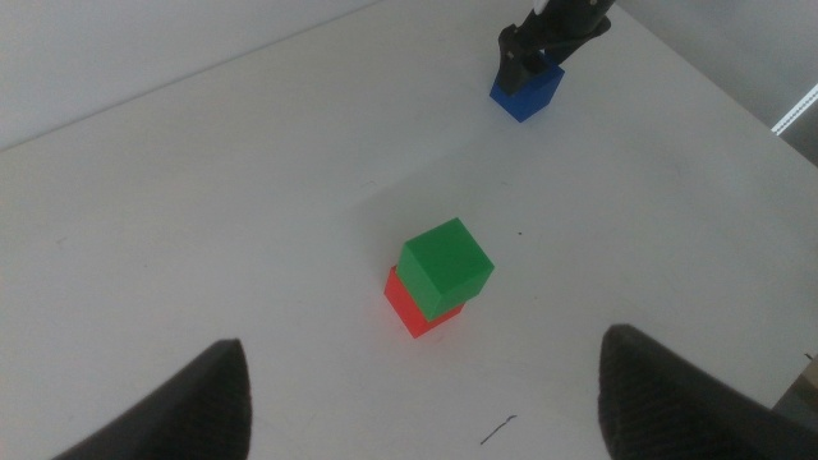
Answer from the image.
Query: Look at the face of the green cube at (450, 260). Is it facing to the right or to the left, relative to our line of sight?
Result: Right
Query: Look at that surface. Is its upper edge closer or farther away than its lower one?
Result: Farther away
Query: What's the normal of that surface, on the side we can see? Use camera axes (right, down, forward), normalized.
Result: [0.10, -0.46, -0.88]
